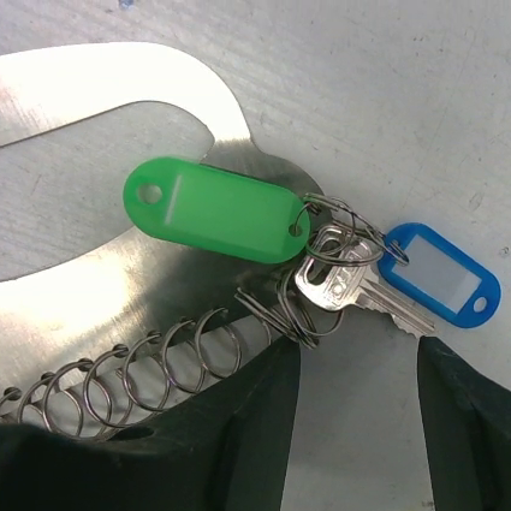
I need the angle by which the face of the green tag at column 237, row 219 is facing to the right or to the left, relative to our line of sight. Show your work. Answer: Normal (right, down, forward): [0.06, -0.01, -1.00]
Result: to the right by 2 degrees
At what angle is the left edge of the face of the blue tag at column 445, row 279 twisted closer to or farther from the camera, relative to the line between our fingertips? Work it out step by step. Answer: Normal (right, down, forward): [0.03, 0.18, -0.98]
Line between the fingertips: [0.97, 0.00, -0.22]
Result: closer to the camera by 14 degrees
